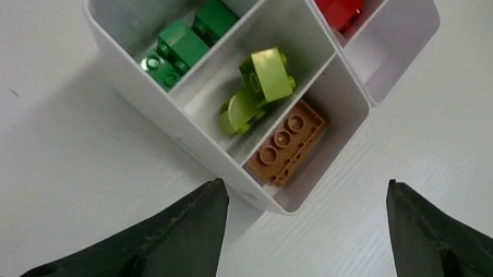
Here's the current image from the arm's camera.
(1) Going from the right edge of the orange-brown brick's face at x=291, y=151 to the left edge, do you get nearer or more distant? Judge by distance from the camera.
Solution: nearer
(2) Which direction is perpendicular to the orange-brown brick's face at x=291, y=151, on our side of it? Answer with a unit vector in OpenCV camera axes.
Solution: (0.28, -0.03, -0.96)
